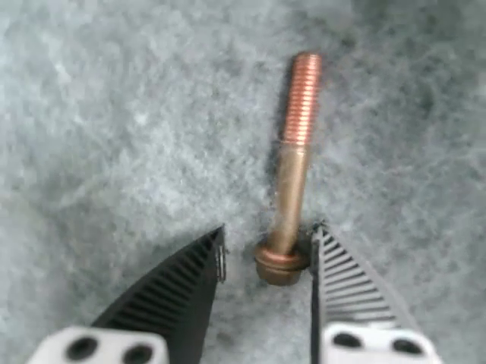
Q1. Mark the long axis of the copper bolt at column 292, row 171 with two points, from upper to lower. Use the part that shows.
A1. column 311, row 52 and column 275, row 285

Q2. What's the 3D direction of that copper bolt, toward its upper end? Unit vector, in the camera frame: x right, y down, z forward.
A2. x=0.10, y=-0.95, z=-0.30

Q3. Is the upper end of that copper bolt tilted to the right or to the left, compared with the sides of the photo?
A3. to the right

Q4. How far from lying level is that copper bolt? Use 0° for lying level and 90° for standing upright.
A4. 0°

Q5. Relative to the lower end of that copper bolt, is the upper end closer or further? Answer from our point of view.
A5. closer

